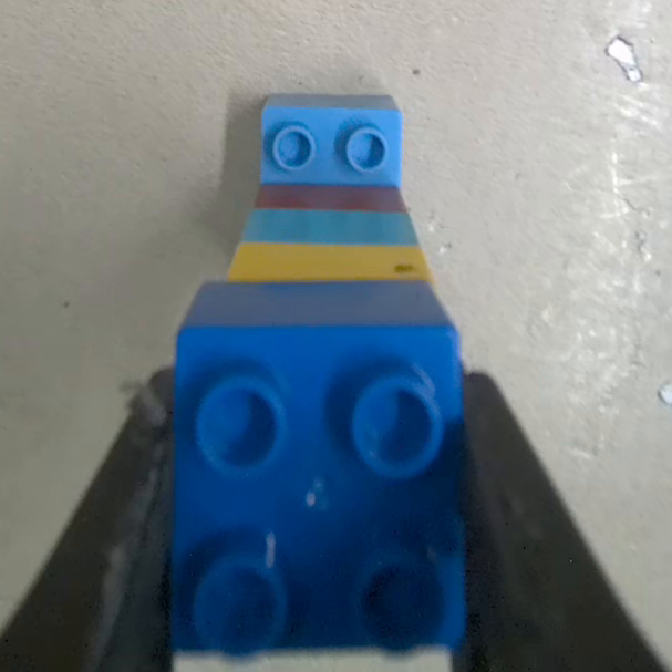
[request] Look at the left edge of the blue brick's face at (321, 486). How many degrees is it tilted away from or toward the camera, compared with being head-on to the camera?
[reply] toward by 3 degrees
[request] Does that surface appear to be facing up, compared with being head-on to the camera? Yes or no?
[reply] no
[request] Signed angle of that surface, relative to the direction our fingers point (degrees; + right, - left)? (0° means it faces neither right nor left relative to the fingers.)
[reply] 5
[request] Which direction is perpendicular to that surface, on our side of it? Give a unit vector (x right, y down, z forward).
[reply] [0.07, 0.20, -0.98]
